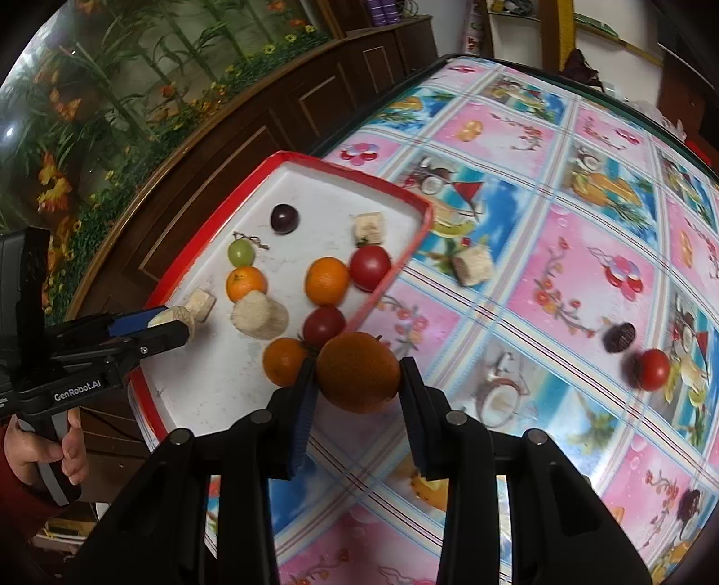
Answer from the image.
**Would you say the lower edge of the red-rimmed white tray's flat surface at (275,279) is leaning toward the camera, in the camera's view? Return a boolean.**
True

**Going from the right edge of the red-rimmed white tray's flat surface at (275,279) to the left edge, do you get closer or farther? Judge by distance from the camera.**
Farther

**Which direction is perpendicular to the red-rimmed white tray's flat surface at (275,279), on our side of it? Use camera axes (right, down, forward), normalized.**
[-0.24, -0.42, -0.88]

